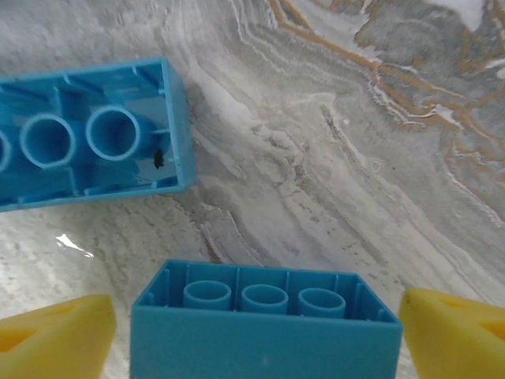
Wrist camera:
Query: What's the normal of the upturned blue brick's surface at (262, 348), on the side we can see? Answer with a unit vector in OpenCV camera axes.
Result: x=0.02, y=0.06, z=-1.00
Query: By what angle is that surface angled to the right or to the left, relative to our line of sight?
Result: 3 degrees right
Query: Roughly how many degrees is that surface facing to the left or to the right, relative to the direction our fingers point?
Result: 2 degrees right
